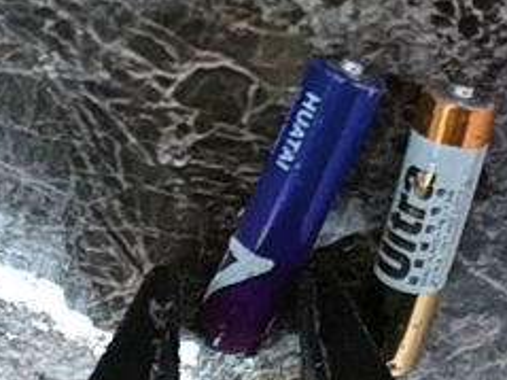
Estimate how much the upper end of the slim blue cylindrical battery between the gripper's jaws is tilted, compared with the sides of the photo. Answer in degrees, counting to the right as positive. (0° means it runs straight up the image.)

27

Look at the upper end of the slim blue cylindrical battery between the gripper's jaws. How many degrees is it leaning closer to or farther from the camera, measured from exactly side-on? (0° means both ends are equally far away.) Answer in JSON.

{"direction": "closer", "degrees": 23}

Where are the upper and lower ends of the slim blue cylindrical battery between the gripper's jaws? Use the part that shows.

[361, 66] and [217, 347]

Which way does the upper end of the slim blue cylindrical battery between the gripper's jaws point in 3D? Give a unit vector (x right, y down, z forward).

[0.40, -0.84, -0.37]

